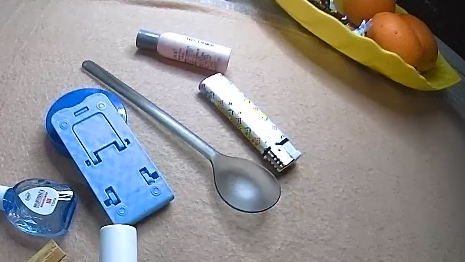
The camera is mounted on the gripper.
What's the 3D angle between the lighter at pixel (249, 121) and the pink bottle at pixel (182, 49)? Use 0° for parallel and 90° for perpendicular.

33°

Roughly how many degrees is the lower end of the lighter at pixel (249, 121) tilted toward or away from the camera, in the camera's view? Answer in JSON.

{"direction": "toward", "degrees": 17}

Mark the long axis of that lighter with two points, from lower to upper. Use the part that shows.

(289, 168) and (206, 76)

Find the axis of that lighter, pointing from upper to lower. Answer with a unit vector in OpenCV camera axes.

x=0.64, y=0.71, z=-0.30

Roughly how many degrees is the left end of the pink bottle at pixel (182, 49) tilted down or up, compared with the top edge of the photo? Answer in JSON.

{"direction": "up", "degrees": 15}

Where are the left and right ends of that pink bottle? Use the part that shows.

(135, 38) and (228, 63)

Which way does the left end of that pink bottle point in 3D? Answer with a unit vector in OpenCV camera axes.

x=-0.94, y=-0.34, z=-0.01

